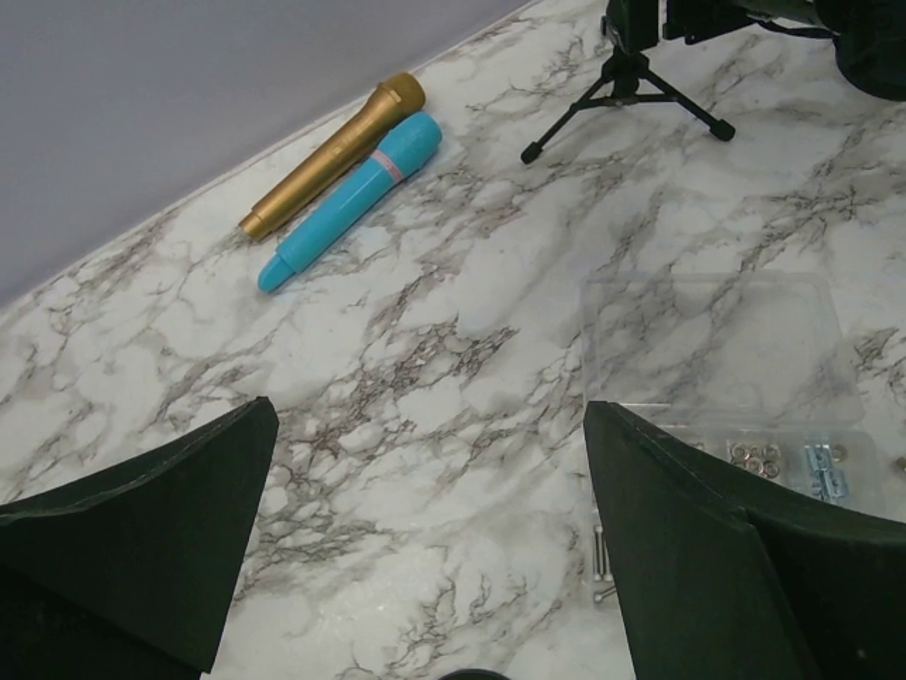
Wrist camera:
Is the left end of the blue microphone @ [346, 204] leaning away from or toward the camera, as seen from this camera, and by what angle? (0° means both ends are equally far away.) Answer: toward by 6 degrees
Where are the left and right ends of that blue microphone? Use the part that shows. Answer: [260, 289] and [434, 119]
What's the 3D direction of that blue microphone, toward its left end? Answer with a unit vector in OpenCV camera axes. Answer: [-0.70, 0.71, -0.06]
